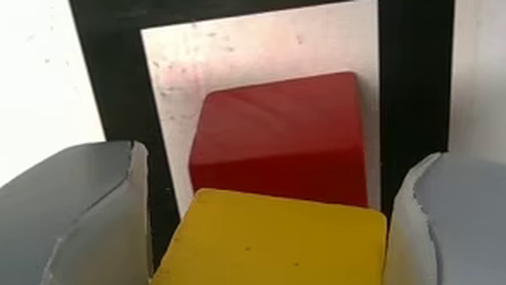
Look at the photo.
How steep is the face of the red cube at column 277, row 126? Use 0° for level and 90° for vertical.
89°
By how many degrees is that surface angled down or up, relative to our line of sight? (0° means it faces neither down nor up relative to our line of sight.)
up by 60°
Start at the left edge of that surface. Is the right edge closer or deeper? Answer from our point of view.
closer
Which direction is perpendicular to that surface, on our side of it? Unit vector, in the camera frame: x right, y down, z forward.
[-0.15, -0.85, -0.51]
